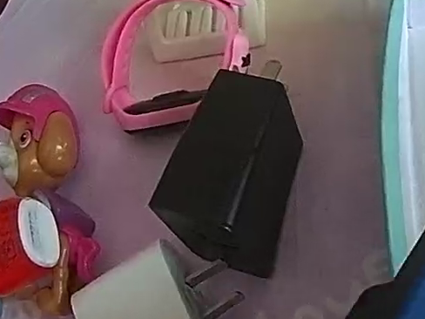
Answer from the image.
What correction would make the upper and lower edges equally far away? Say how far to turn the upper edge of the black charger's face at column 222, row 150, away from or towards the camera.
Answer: Turn it towards the camera by 33°.
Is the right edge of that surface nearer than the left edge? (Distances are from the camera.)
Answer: Yes.
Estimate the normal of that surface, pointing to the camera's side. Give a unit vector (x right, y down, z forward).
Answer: [-0.30, -0.51, -0.81]
